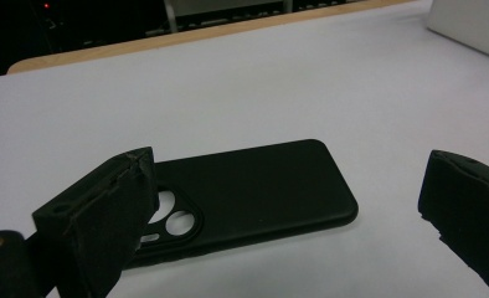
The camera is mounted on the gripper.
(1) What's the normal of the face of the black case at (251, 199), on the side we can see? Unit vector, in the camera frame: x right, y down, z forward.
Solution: [-0.05, -0.71, -0.71]
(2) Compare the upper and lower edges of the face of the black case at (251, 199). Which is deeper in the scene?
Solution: Upper.
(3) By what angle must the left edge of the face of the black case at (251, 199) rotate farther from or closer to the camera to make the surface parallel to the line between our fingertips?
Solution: 0°.
